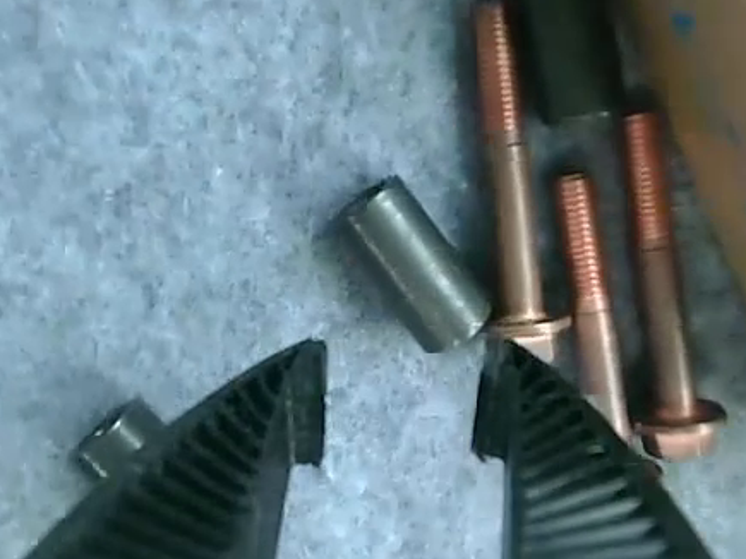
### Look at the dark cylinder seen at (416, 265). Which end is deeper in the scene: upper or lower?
Lower.

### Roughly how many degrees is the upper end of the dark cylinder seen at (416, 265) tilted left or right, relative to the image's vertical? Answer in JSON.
{"direction": "left", "degrees": 34}

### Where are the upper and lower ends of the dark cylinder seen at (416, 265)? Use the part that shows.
(365, 191) and (467, 340)

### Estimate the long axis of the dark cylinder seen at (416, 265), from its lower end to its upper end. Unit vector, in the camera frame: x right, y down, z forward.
[-0.56, -0.81, -0.18]

